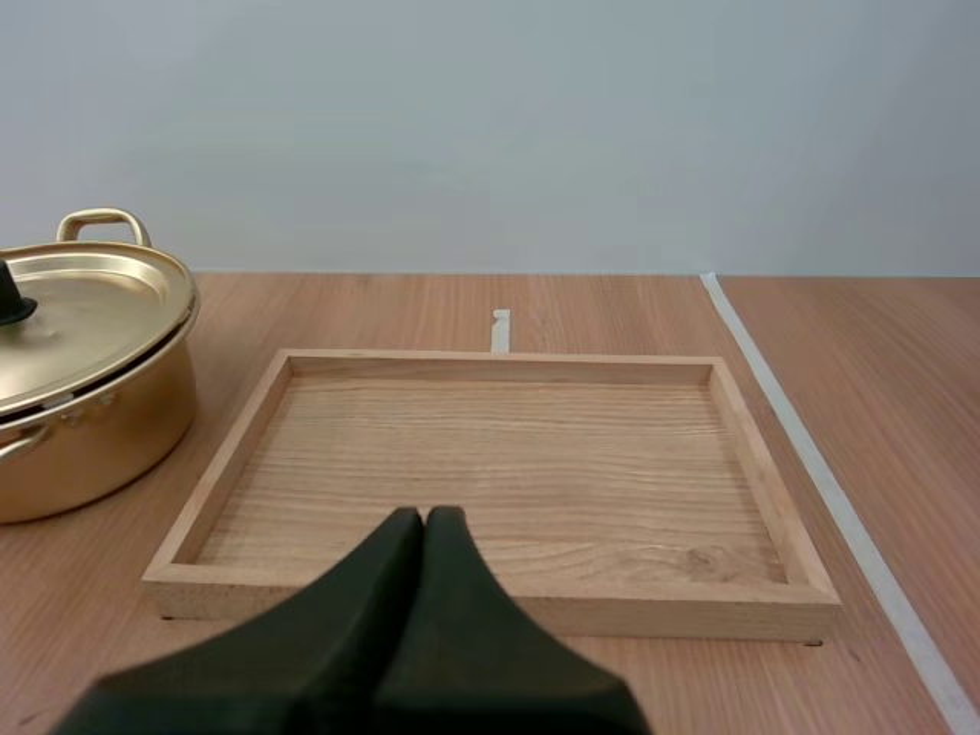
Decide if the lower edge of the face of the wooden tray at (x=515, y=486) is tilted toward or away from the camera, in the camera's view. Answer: toward the camera
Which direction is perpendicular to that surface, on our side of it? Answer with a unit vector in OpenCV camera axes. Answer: [-0.01, -0.81, -0.59]
